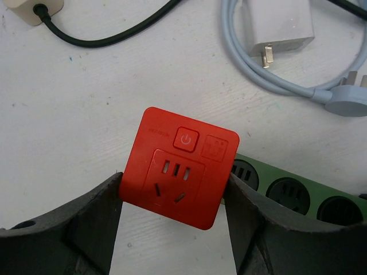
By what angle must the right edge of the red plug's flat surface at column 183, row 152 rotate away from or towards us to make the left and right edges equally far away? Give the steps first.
Normal (right, down, forward): (-0.07, -0.09, -0.99)
Result: turn it away from us by 4 deg
